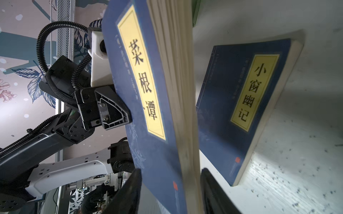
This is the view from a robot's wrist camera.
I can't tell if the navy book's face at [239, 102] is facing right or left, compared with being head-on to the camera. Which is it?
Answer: left
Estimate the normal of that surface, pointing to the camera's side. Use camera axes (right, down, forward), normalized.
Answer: x=-0.91, y=-0.08, z=-0.41
